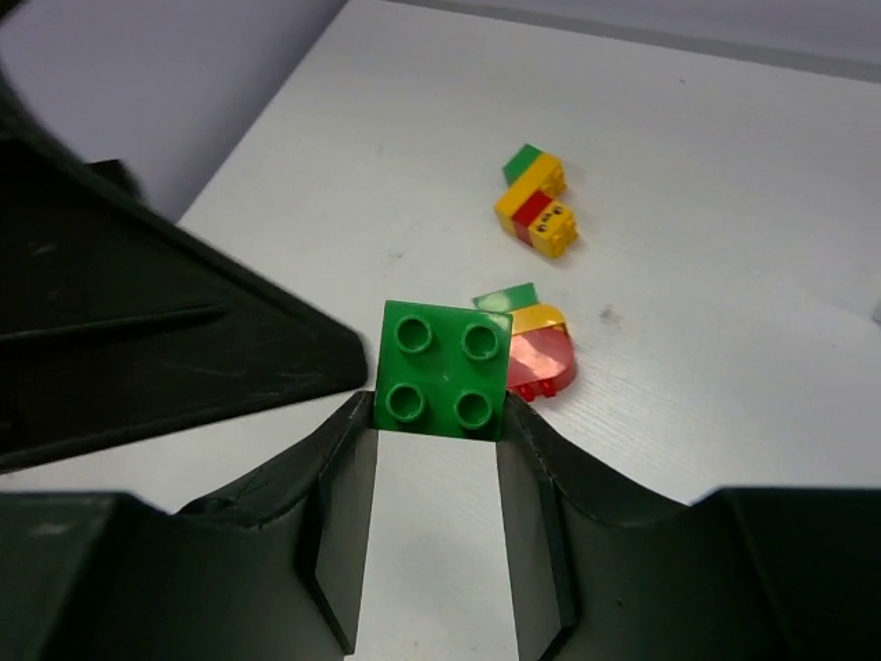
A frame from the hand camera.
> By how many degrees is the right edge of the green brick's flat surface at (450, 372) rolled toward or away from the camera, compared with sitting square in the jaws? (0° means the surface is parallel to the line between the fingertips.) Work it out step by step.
Normal (right, down, forward): (0.05, -0.09, -0.99)
Line between the fingertips: (1.00, -0.01, -0.01)
Result: Away by 3°.
